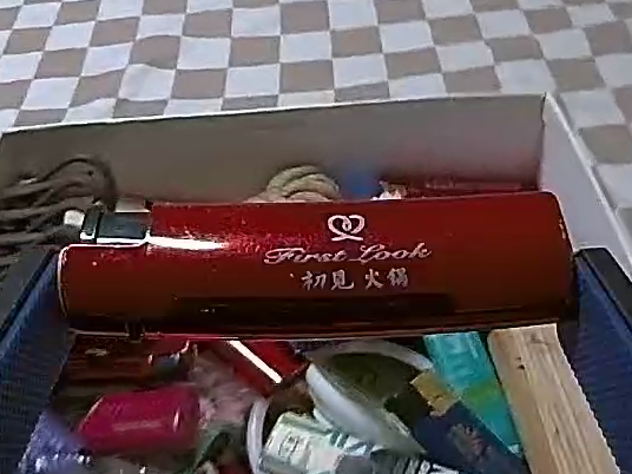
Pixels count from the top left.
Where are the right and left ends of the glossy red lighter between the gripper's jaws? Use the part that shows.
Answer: (x=572, y=258) and (x=58, y=267)
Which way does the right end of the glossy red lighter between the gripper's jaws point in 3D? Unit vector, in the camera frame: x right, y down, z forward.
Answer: [1.00, -0.02, 0.04]
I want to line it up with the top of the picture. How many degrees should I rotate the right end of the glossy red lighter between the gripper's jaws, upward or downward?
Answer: Turn it 1° down.
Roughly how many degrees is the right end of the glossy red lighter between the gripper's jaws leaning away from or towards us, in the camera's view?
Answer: 2° away.
